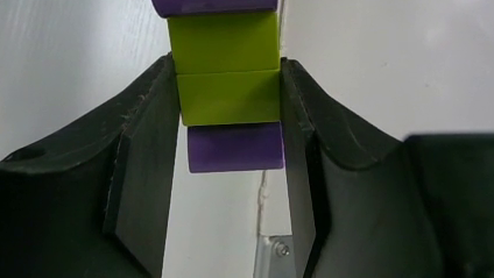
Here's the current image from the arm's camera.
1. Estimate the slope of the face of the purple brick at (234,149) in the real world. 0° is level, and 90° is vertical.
45°.
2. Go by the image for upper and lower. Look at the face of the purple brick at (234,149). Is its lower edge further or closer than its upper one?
Further.
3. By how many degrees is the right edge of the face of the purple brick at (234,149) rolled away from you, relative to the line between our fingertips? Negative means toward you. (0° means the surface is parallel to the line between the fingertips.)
-1
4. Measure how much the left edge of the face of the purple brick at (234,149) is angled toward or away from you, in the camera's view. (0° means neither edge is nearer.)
3° away from me.
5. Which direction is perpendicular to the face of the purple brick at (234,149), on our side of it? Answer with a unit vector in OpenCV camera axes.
x=-0.02, y=0.51, z=-0.86
